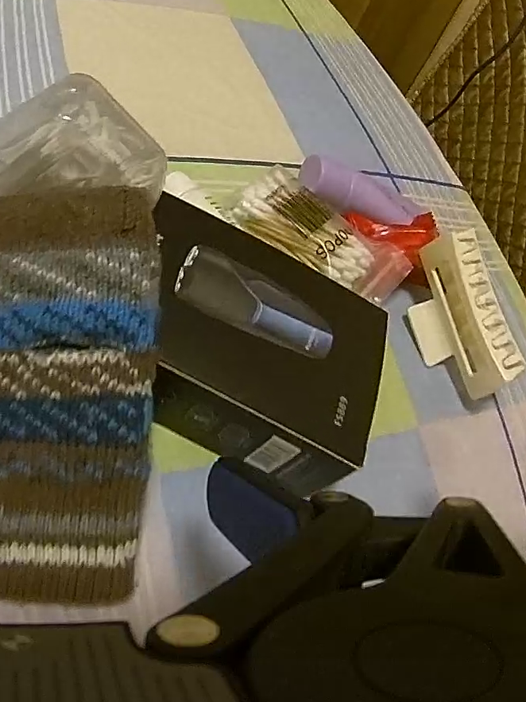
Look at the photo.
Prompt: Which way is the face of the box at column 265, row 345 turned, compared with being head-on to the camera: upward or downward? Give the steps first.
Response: Normal (right, down, forward): (0.45, -0.46, -0.77)
Result: upward

